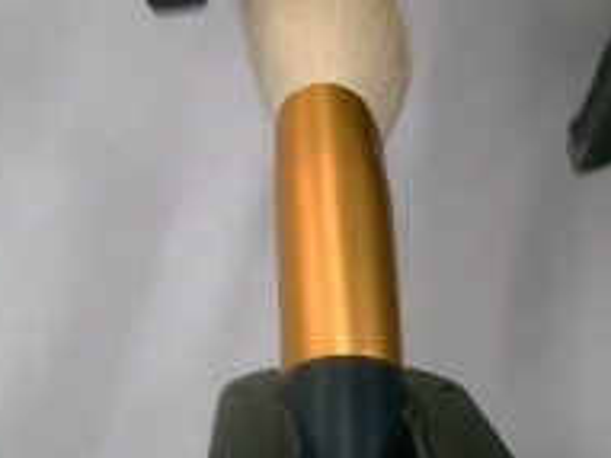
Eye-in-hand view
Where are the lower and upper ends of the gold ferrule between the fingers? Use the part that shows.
(349, 368) and (323, 85)
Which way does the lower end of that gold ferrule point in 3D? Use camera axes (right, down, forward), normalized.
[0.07, 0.85, -0.53]
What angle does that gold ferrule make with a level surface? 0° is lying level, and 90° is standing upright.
5 deg
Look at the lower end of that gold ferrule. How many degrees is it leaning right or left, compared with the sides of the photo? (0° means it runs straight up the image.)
Right by 5 deg
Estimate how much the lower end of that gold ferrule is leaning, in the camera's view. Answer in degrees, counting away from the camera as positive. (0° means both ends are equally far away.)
-33
